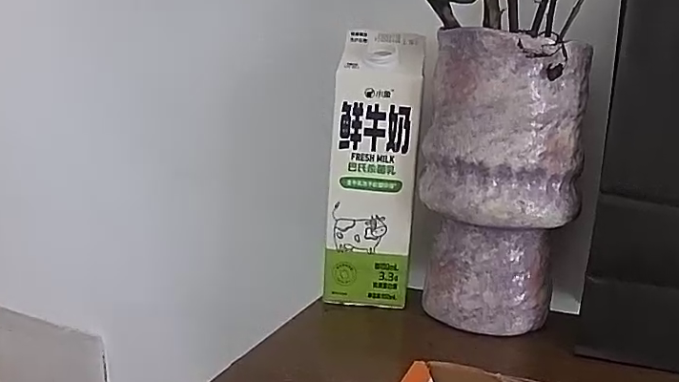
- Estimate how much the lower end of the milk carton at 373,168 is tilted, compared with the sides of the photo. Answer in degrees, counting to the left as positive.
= 4
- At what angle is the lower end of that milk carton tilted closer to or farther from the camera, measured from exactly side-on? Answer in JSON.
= {"direction": "farther", "degrees": 7}
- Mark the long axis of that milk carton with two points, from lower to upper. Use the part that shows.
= 364,307 and 385,30
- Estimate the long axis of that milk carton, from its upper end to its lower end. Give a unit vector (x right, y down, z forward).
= (-0.06, 0.99, 0.15)
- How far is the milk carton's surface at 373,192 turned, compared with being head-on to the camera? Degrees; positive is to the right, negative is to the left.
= -7
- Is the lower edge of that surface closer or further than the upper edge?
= Further.
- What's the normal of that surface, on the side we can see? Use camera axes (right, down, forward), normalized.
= (-0.16, 0.15, -0.98)
